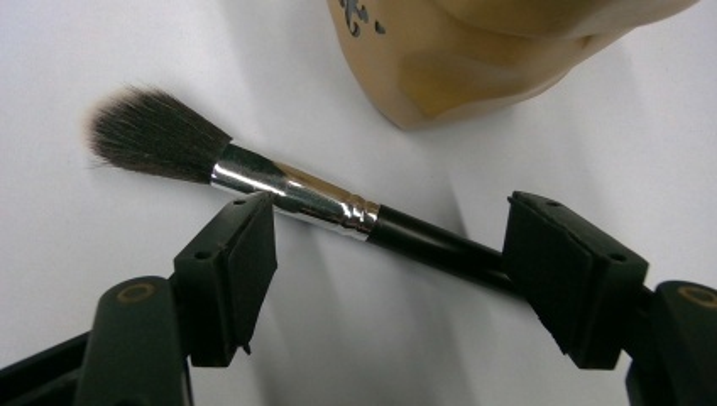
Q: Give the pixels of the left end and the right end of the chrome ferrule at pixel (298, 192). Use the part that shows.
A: (218, 157) and (373, 225)
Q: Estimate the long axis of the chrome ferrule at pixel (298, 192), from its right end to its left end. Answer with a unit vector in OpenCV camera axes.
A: x=-0.91, y=-0.41, z=-0.08
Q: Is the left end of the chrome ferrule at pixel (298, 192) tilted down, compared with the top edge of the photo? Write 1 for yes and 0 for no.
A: 0
